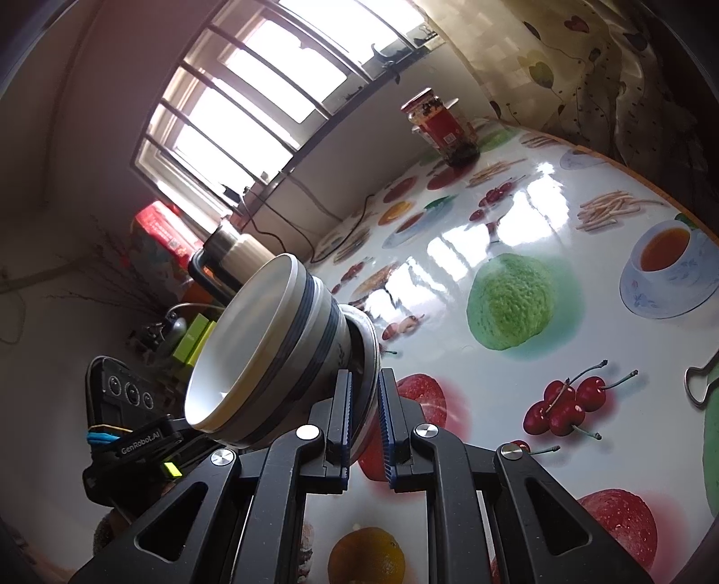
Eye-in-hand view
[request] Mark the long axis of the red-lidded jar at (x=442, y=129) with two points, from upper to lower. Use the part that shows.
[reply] (x=414, y=96) and (x=468, y=163)
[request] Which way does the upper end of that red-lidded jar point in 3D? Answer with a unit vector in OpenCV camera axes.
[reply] x=-0.68, y=-0.62, z=-0.40
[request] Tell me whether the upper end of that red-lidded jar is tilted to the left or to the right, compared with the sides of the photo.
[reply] Left
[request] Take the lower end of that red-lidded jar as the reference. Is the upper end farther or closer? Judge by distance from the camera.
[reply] Closer
